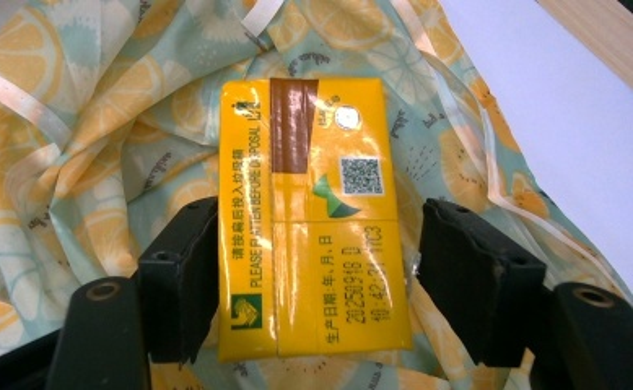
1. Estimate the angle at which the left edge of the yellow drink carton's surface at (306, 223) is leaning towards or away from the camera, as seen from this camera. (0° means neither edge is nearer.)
Towards the camera by 6°.
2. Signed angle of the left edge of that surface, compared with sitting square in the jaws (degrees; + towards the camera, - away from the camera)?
2
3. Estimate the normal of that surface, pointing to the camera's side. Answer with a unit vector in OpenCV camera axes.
(0.13, -0.19, -0.97)
